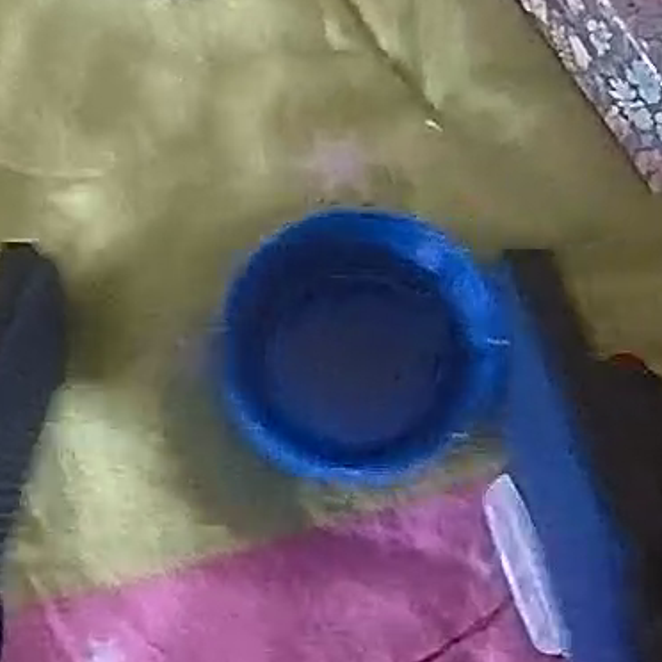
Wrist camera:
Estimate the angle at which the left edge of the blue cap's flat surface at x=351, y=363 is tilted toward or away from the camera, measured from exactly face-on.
toward by 6 deg

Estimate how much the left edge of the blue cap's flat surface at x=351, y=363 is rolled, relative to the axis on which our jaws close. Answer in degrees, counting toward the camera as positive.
2

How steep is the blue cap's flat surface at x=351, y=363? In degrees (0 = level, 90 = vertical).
1 deg

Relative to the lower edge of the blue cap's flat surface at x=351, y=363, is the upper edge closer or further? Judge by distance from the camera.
further

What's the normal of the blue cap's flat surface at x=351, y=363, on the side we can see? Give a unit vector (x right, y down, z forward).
(0.09, -0.25, -0.96)

